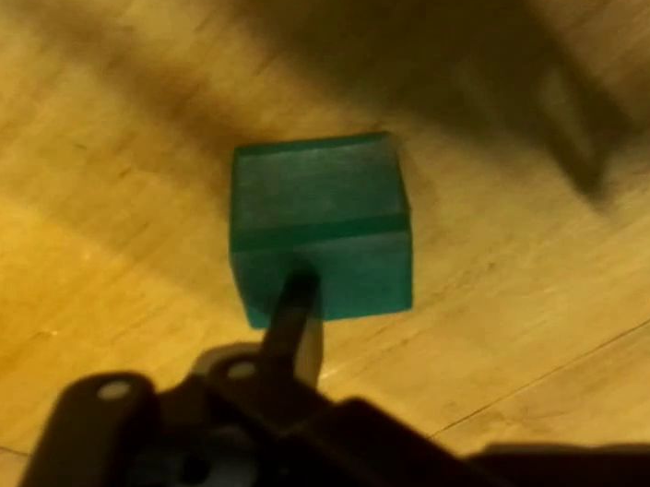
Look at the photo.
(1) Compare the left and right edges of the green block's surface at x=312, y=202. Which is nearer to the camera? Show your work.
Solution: Normal (right, down, forward): [-0.14, -0.67, -0.73]
Result: right
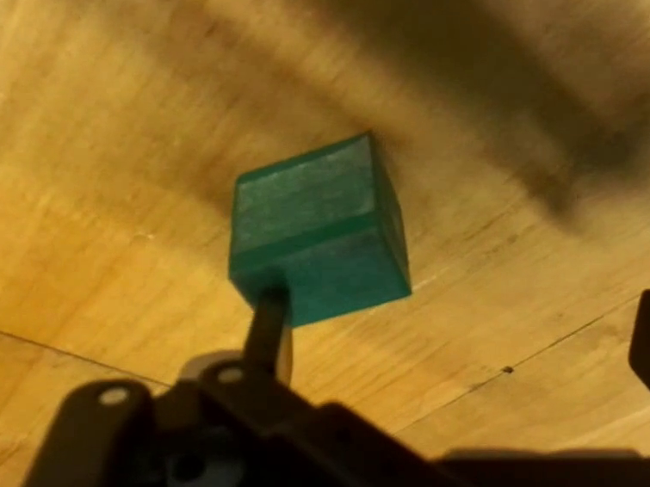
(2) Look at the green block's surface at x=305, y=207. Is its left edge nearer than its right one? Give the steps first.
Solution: Normal (right, down, forward): [-0.38, -0.65, -0.65]
Result: no
